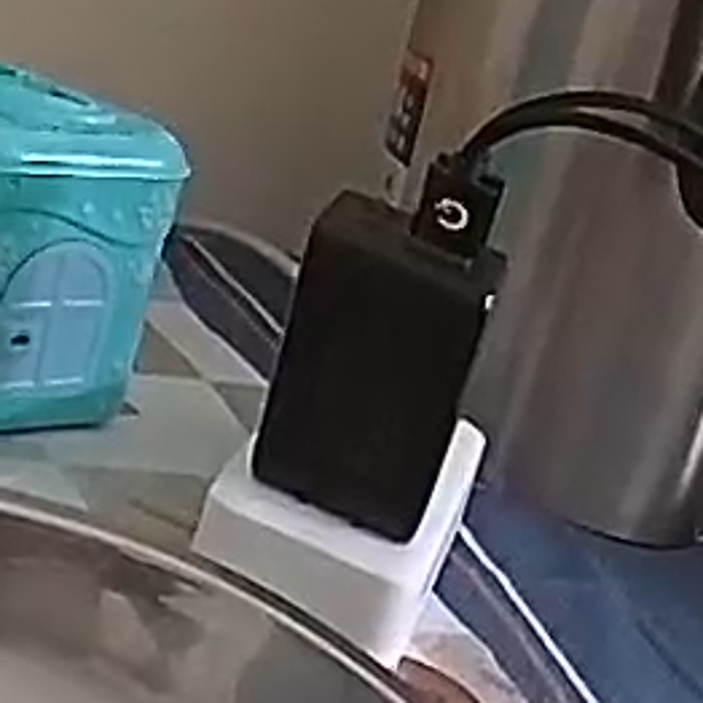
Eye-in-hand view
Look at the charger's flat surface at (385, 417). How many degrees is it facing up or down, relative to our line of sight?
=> down by 20 degrees
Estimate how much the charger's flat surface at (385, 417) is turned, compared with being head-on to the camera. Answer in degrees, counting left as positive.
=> 10
